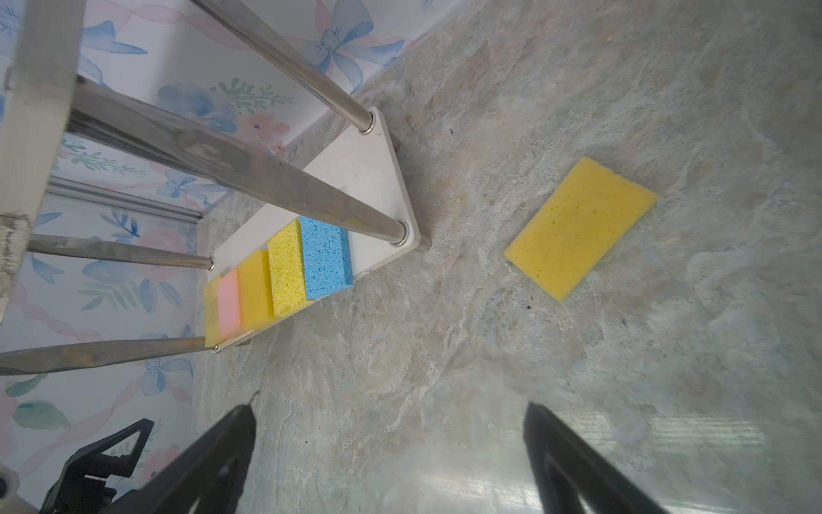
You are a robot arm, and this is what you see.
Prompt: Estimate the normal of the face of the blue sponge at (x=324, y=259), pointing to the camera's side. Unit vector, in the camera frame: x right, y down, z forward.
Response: [-0.52, -0.13, -0.84]

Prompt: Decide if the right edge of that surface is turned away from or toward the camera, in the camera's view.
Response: toward

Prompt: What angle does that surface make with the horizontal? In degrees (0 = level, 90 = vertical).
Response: 0°

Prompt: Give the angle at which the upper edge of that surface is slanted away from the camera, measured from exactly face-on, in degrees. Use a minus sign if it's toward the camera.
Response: 11

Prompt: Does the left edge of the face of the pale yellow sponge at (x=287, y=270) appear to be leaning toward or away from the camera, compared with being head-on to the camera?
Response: away

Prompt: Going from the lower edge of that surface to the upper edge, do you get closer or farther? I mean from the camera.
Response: farther

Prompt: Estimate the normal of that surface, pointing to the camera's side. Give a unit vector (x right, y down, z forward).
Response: [-0.52, -0.13, -0.85]

